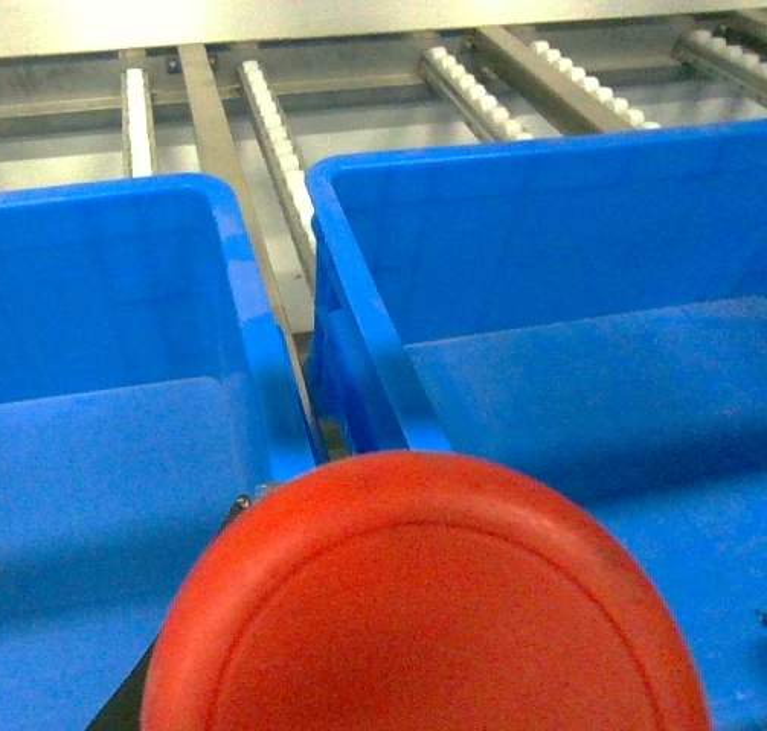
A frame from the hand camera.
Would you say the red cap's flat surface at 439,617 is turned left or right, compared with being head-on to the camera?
Right
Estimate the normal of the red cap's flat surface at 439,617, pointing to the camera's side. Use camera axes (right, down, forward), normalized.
x=0.15, y=-0.35, z=-0.92
